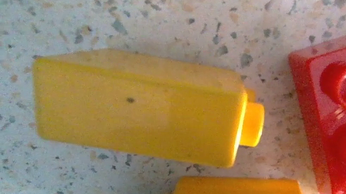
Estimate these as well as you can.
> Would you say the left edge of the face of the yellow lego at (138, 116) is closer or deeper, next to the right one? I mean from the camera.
Deeper
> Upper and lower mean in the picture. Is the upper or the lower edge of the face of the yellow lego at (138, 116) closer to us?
Upper
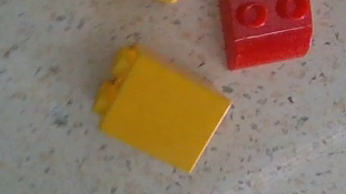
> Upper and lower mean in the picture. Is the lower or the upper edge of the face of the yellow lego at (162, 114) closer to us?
Upper
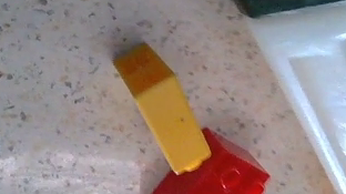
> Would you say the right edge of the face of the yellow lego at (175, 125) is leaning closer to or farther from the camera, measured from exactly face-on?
Farther
